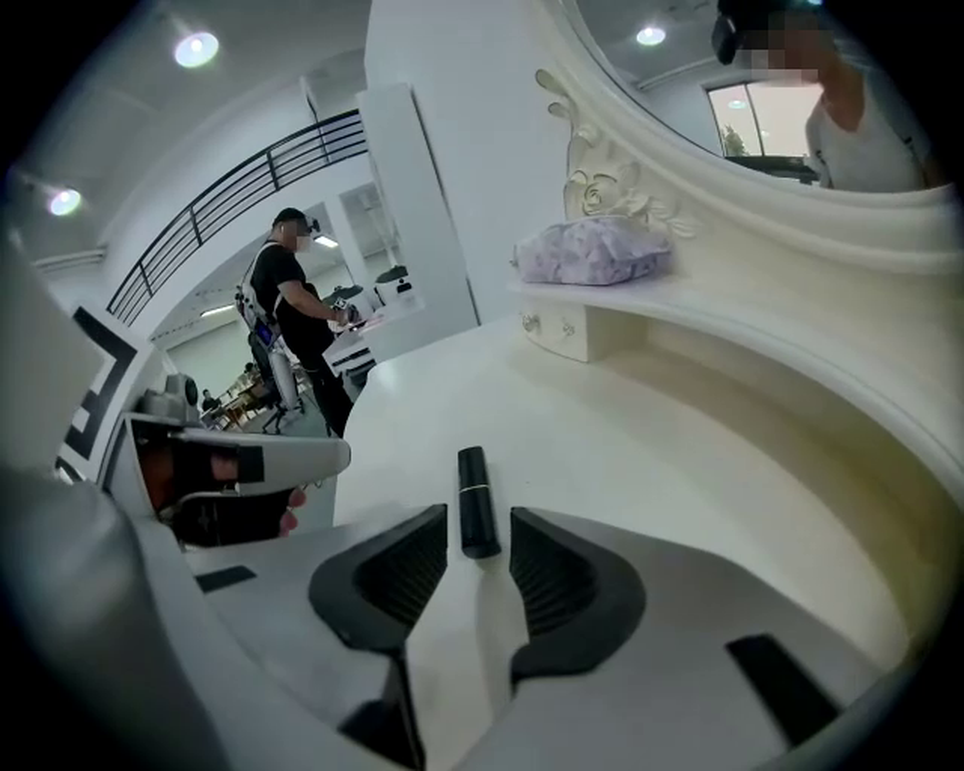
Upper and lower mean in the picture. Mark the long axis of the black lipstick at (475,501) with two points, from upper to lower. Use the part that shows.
(470,447) and (482,558)
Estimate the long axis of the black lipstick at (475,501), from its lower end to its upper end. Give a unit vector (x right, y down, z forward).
x=-0.11, y=-0.51, z=0.86
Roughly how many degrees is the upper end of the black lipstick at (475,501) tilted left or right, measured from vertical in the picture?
Left by 6 deg.
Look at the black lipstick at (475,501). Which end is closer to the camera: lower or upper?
The lower end.
